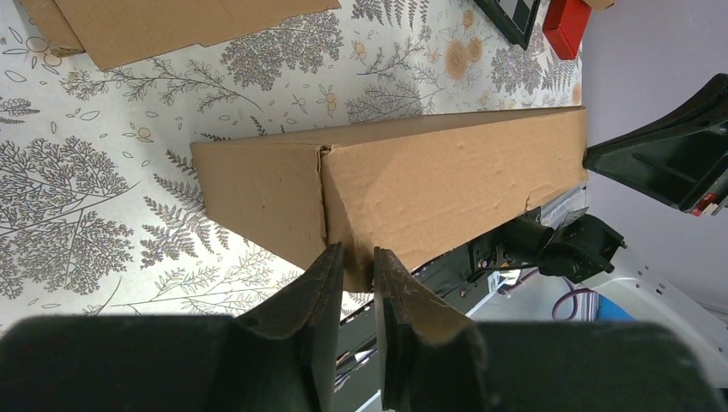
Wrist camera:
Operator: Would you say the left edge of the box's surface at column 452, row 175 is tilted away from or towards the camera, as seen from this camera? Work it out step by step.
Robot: Normal (right, down, forward): [0.65, 0.09, -0.76]
Result: Towards.
